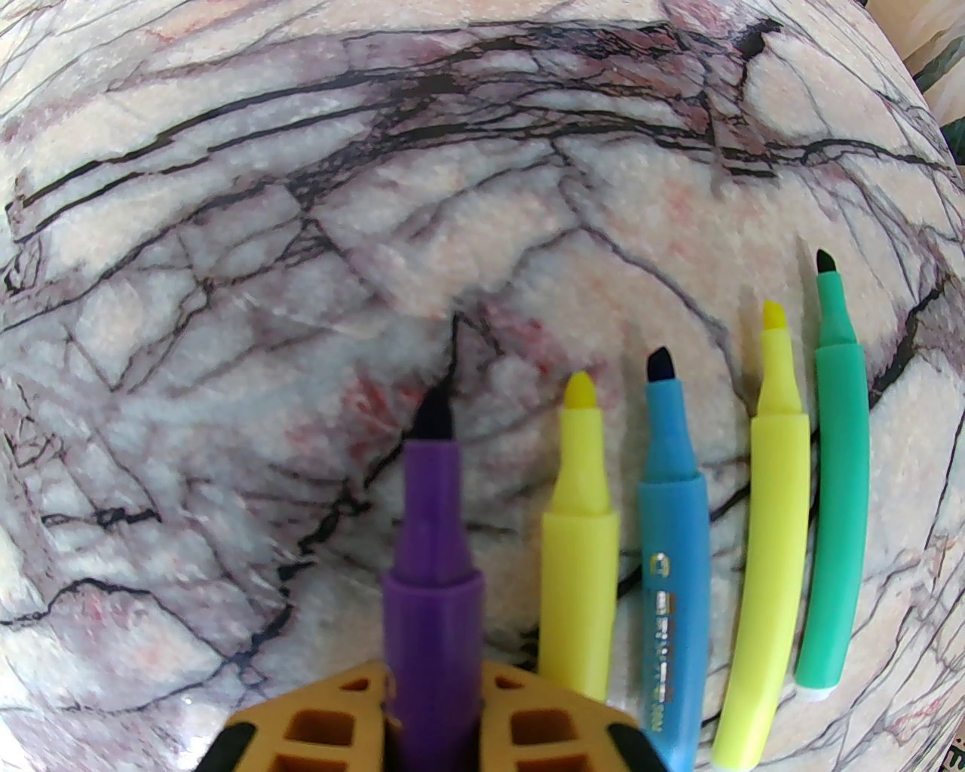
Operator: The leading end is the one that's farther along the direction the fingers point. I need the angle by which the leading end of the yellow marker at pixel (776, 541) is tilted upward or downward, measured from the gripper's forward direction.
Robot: 56° upward
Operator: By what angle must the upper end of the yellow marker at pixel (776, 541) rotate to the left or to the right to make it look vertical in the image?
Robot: Turn it 5° to the left
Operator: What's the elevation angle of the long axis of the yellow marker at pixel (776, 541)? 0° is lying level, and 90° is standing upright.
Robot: 2°
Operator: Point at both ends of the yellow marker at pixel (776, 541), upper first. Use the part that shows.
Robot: (768, 302) and (729, 771)
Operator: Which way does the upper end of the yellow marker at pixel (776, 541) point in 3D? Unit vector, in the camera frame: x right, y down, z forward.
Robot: x=-0.01, y=-0.99, z=0.13
